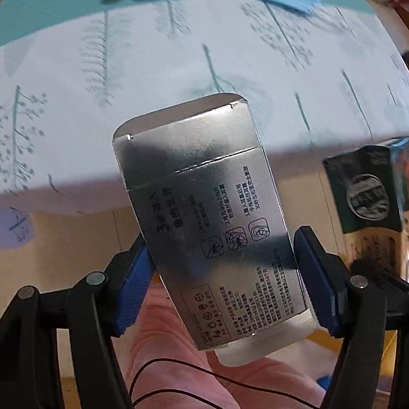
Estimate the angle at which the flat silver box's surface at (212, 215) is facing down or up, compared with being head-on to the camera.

down by 12 degrees

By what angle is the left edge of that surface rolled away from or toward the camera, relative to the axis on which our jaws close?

toward by 7 degrees

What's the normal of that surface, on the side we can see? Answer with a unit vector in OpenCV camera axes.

x=0.06, y=0.16, z=-0.99

